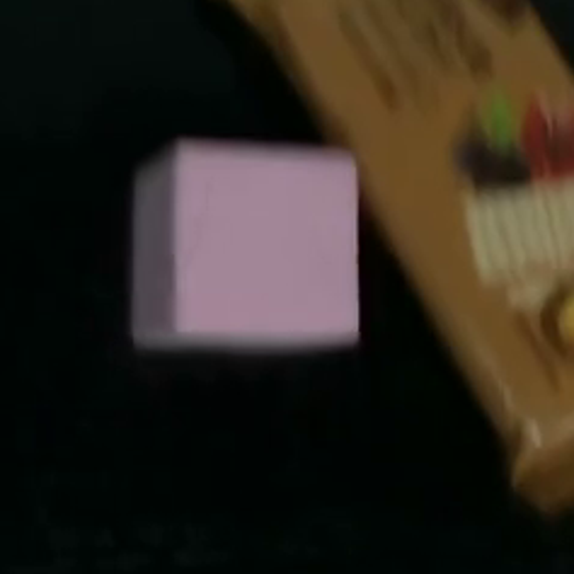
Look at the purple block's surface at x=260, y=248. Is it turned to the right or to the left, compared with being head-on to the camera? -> to the right
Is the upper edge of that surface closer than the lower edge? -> no
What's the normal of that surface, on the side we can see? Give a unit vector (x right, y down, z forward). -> x=0.30, y=-0.17, z=-0.94
